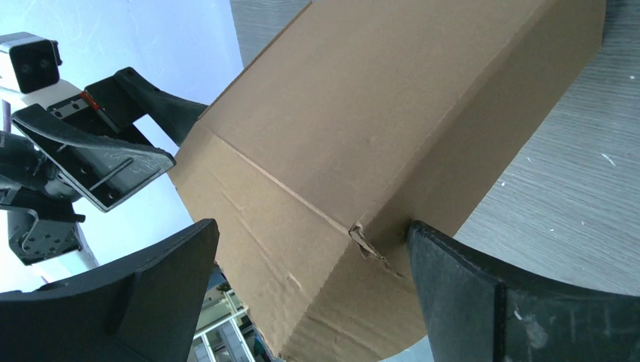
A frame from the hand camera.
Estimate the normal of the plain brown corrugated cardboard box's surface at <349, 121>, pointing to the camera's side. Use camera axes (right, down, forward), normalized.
[-0.54, -0.55, -0.63]
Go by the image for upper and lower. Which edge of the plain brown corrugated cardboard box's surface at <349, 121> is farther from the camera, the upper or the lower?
The upper edge
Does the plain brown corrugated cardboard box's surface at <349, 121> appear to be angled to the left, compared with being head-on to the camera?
Yes
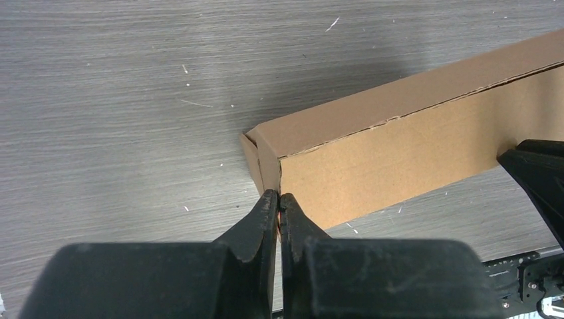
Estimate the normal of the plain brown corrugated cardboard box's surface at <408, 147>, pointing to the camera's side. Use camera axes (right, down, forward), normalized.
[0.21, 0.25, -0.95]
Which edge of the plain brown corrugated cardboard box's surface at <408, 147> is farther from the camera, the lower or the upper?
The lower edge
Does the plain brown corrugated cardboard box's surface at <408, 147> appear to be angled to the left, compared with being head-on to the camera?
No
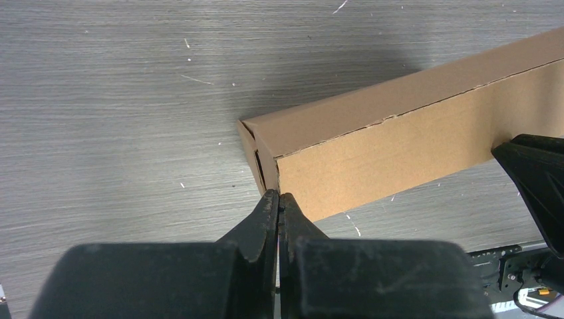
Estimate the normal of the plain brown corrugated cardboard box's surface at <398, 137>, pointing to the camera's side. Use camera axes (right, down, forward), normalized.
[0.28, 0.34, -0.90]
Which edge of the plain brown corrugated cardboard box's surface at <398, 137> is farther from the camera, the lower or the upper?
The lower edge
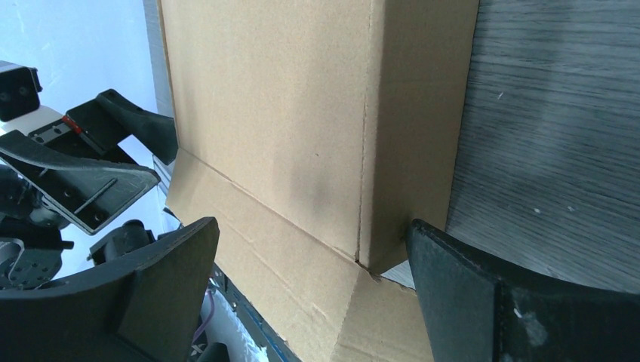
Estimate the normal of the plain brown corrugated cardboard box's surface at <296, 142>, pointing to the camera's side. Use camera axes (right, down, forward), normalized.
[-0.78, 0.17, -0.60]
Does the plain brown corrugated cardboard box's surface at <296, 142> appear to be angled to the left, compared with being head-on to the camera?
Yes
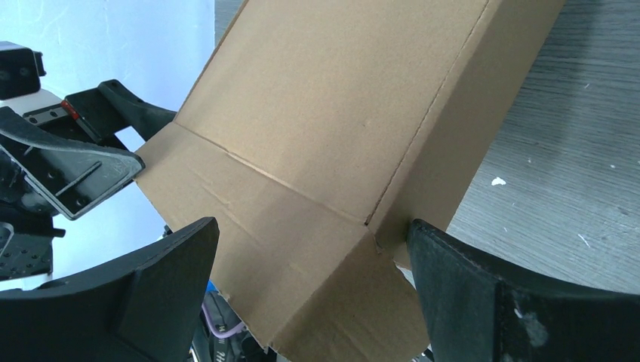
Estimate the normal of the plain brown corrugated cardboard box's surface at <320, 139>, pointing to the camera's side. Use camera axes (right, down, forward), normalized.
[-0.56, -0.39, -0.73]
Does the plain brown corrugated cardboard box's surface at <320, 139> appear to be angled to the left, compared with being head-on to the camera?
Yes
